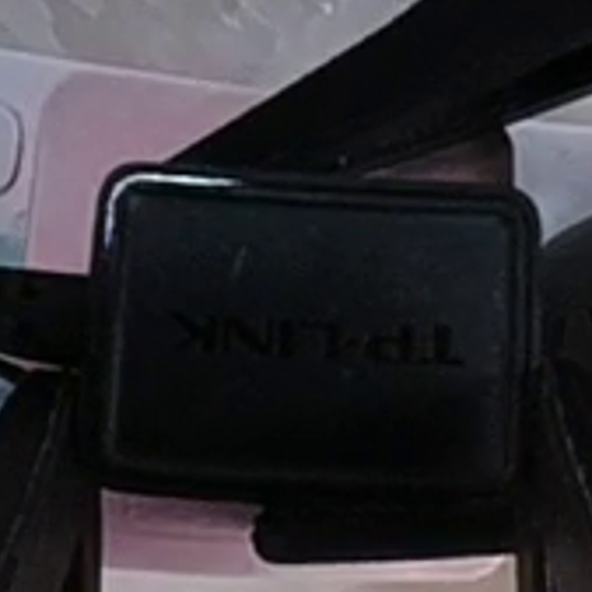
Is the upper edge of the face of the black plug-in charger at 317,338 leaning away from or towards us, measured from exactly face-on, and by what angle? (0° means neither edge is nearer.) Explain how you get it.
Normal (right, down, forward): x=0.02, y=-0.04, z=-1.00
Result: 0°.
